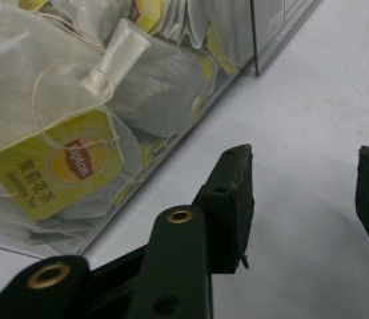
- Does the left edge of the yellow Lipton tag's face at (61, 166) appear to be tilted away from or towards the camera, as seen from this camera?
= Towards
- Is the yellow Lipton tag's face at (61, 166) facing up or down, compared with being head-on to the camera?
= Down
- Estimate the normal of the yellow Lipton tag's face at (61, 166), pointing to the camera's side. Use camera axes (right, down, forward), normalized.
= x=0.70, y=0.40, z=-0.59
